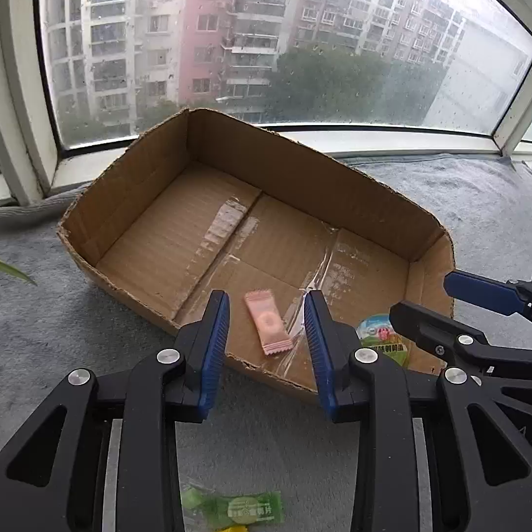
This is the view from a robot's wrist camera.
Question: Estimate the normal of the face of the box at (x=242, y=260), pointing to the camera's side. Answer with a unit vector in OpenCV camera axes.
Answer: (0.18, -0.49, -0.85)

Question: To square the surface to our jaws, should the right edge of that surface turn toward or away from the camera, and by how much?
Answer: turn it 10° toward the camera

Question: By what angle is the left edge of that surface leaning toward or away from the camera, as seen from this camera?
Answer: 8° toward the camera

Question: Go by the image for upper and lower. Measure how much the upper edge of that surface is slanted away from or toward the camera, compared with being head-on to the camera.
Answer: 30° away from the camera

